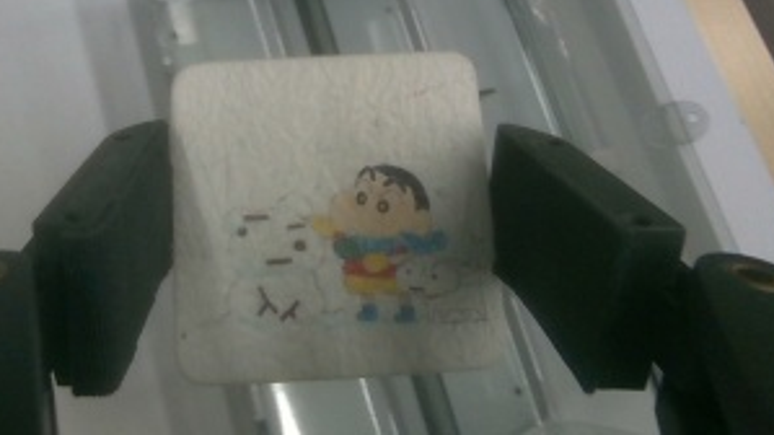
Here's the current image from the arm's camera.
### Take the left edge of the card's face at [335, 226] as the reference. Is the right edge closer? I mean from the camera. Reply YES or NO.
NO

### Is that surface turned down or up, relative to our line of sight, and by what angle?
2 degrees down

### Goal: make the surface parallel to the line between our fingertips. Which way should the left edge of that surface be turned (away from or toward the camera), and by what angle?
Turn it 3 degrees away from the camera

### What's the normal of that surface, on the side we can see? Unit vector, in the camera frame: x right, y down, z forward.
(0.24, 0.02, -0.97)

